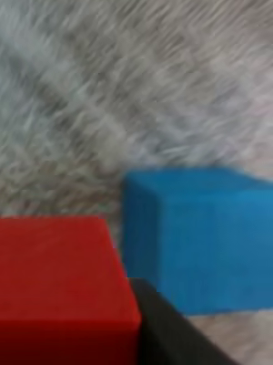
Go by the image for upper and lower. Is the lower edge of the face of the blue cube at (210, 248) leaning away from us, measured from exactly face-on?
Yep.
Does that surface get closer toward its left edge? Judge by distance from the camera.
Yep.
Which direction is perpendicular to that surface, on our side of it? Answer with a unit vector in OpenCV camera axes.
x=0.29, y=0.23, z=-0.93
